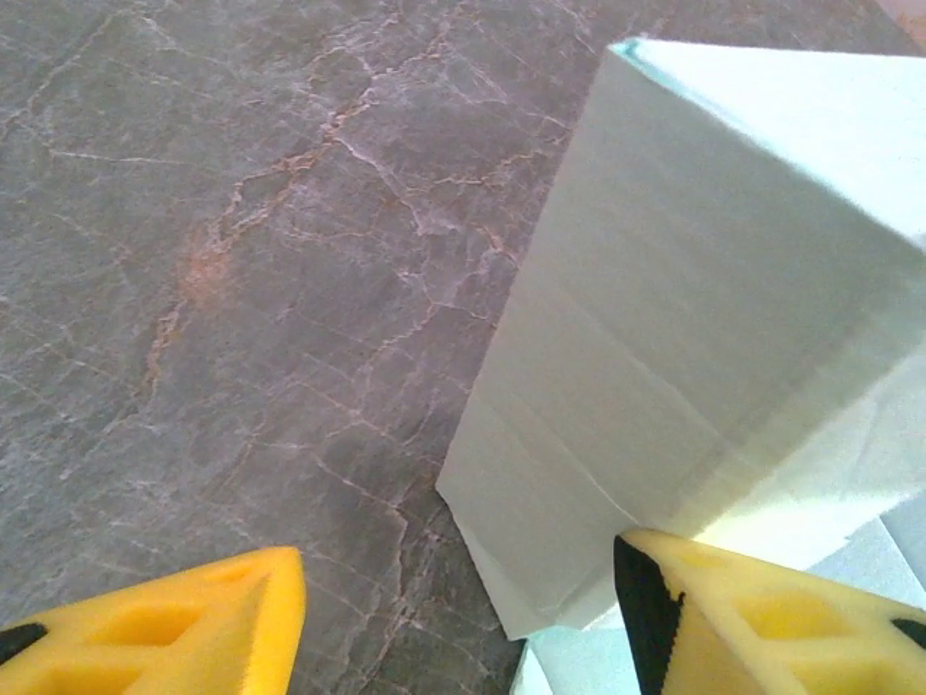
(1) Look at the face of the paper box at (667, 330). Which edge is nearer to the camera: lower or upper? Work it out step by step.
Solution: Normal (right, down, forward): (-0.75, 0.34, -0.57)
Result: upper
